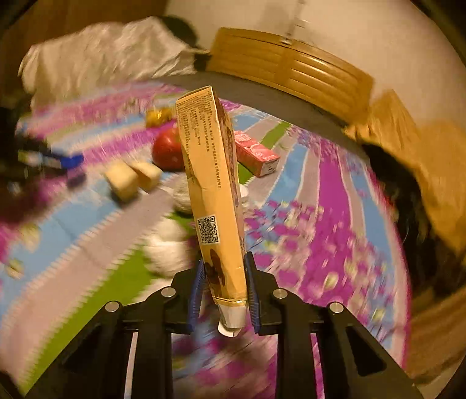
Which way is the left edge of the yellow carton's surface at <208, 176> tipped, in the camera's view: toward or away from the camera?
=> Away from the camera
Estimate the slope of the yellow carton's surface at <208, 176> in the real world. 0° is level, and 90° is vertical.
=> 58°
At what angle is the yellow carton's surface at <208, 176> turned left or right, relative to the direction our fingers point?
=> 18° left
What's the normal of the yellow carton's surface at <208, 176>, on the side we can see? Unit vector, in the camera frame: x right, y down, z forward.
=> [-0.26, 0.06, -0.96]
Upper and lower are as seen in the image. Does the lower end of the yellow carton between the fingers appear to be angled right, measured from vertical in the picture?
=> Yes
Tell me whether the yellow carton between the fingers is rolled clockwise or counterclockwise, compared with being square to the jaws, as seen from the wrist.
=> Counterclockwise
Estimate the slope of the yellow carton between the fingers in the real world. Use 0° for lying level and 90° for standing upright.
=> 43°
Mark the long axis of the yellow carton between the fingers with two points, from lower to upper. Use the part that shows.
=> <237, 331> and <196, 88>
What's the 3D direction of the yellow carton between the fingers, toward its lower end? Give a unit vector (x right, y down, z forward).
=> [0.16, 0.99, 0.02]
